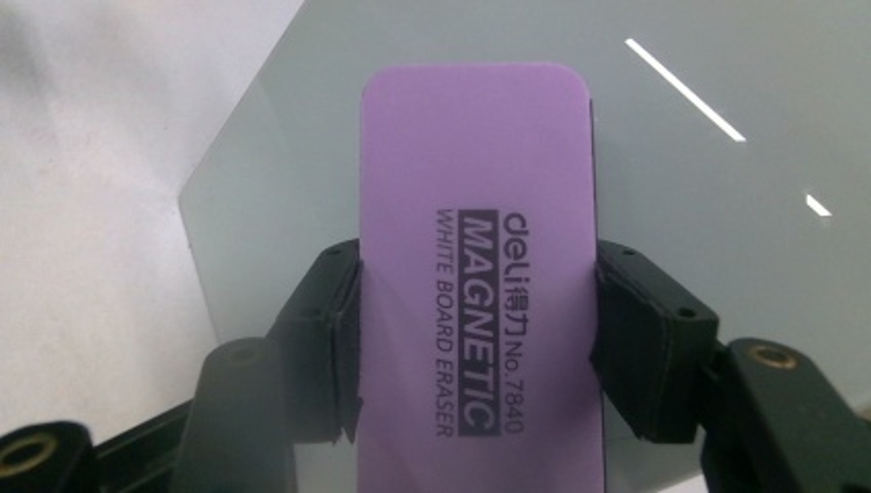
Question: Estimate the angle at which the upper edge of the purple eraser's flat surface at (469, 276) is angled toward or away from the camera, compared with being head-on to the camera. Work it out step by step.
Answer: Normal (right, down, forward): x=-0.06, y=-0.12, z=-0.99
Result: away by 3 deg

